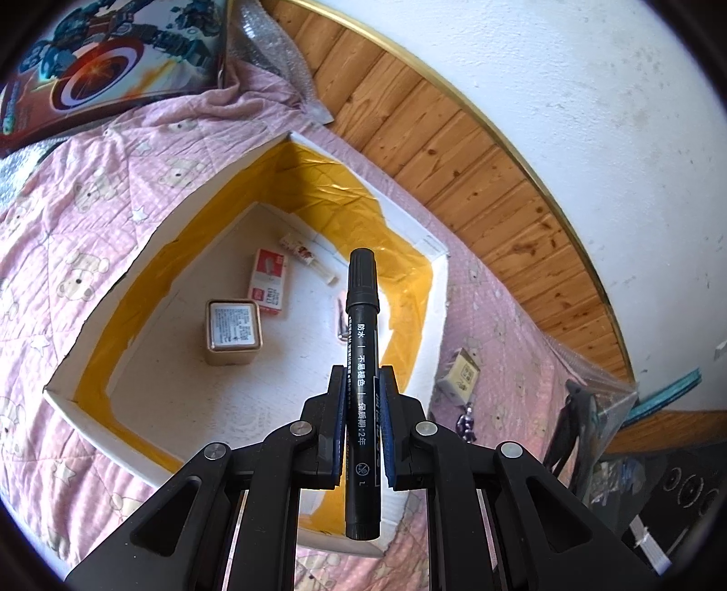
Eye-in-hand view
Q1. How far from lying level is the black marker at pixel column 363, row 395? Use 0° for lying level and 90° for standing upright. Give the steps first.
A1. Ends: lower column 361, row 540; upper column 363, row 247
Axis, upper to lower (right, down, forward): (0.00, 0.85, -0.52)
Up: (0.54, -0.40, -0.73)
Result: 2 degrees

